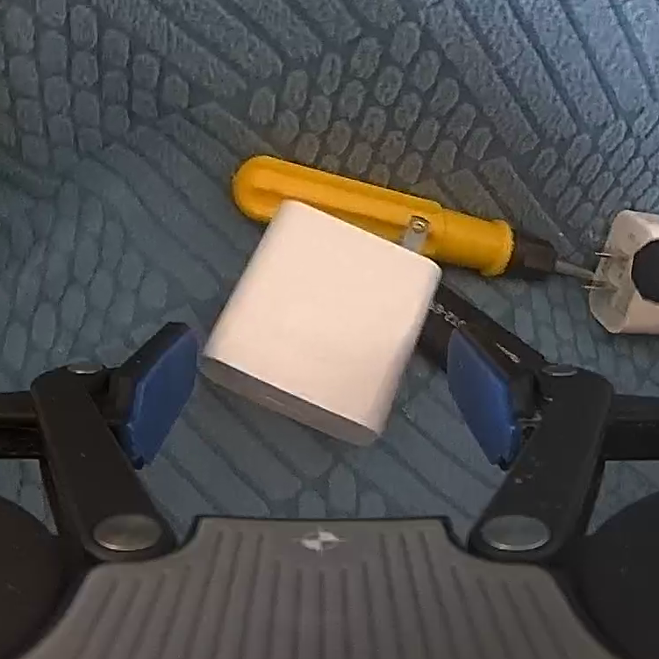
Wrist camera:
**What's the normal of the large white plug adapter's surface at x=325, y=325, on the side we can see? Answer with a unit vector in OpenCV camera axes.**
(0.14, -0.27, -0.95)

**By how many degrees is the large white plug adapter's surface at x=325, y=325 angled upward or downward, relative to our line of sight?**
up by 16°

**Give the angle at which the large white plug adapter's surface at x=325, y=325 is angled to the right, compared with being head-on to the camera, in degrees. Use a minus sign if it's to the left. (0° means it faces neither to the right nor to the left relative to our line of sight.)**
8

